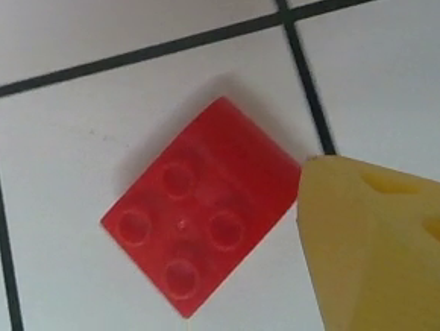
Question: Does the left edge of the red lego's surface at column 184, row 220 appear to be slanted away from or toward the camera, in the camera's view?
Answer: Away.

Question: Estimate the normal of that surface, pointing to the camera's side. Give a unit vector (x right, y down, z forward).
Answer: (-0.17, 0.01, -0.99)

